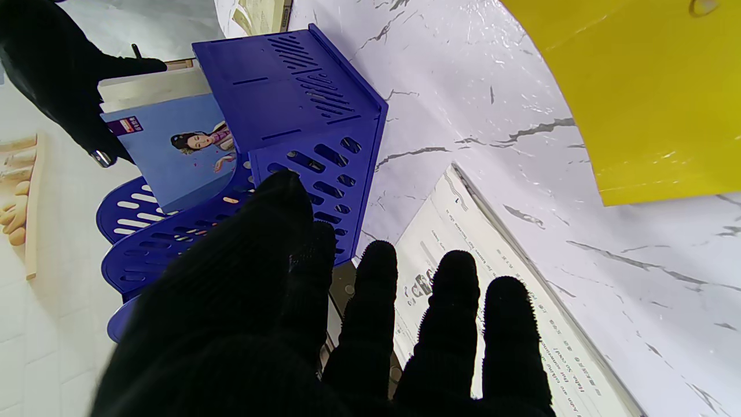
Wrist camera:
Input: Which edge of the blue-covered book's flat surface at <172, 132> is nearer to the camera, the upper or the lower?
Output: Upper
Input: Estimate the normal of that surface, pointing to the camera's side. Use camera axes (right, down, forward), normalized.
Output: (0.45, 0.81, -0.38)
